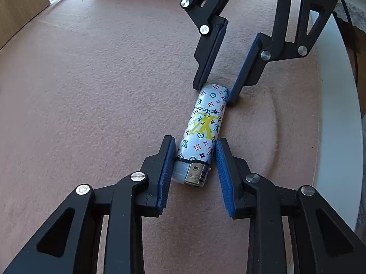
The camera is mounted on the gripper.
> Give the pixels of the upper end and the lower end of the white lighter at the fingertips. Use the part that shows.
(x=216, y=84) and (x=184, y=184)
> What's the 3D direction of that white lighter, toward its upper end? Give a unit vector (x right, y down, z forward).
x=0.33, y=-0.88, z=0.34
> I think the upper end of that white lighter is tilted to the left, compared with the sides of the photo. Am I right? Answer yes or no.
No.
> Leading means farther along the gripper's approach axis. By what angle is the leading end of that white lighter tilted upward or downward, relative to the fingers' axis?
Upward by 39 degrees.
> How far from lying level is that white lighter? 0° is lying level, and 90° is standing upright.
1 degree.
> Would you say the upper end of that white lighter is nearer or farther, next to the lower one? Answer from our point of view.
Farther.
